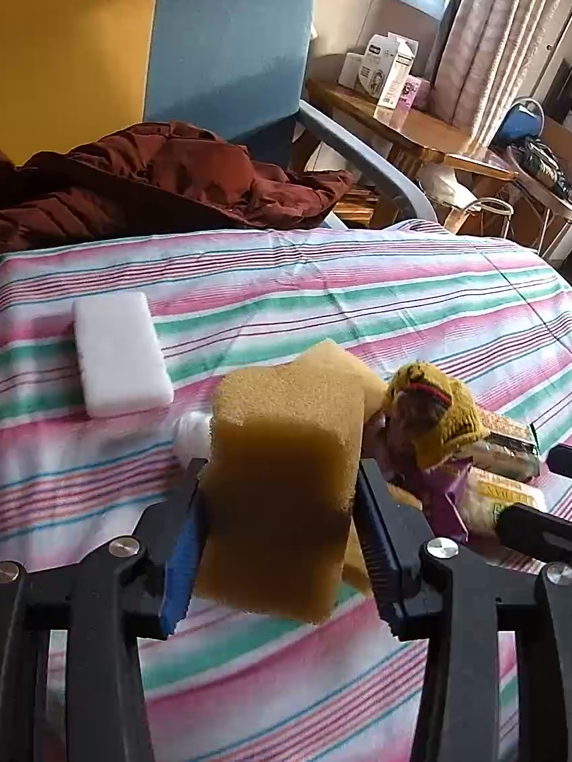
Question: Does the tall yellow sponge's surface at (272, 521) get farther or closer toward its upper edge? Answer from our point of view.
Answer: closer

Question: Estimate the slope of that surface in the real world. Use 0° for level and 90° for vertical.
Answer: 62°

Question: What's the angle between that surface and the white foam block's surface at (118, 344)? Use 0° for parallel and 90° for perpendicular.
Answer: 61°

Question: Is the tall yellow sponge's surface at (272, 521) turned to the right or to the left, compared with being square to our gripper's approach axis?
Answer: to the left

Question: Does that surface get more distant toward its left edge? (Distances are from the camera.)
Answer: yes

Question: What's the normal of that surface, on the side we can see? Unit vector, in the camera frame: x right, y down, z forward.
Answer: [-0.20, 0.30, -0.93]

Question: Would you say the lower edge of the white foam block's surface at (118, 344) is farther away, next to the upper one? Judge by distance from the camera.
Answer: no

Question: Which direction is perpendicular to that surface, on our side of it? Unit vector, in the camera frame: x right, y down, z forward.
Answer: [0.29, -0.58, -0.76]

